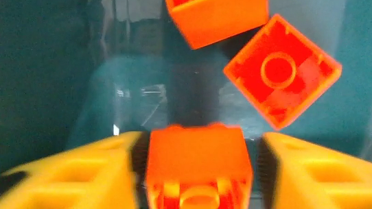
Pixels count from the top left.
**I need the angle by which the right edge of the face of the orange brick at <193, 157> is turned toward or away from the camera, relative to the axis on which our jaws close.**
2 deg away from the camera

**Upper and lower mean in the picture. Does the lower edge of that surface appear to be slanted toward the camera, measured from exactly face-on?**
Yes

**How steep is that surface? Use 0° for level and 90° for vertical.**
72 deg

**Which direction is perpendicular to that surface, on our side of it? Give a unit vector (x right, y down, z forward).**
[-0.03, -0.71, -0.71]

